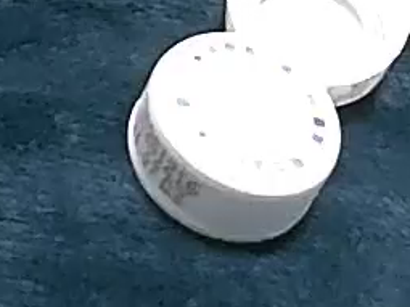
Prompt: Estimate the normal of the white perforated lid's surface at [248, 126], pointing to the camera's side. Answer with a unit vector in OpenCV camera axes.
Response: (0.19, -0.61, -0.77)

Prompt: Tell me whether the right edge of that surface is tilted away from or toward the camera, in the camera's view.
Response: Away.

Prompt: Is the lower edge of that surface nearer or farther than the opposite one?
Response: Nearer.

